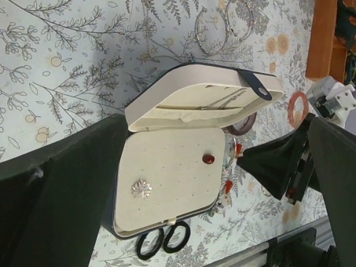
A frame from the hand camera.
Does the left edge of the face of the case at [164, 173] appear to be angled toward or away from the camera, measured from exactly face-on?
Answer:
Toward.
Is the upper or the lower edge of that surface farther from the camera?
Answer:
Lower.
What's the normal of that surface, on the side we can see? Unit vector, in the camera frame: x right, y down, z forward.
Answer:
x=0.64, y=0.19, z=-0.74
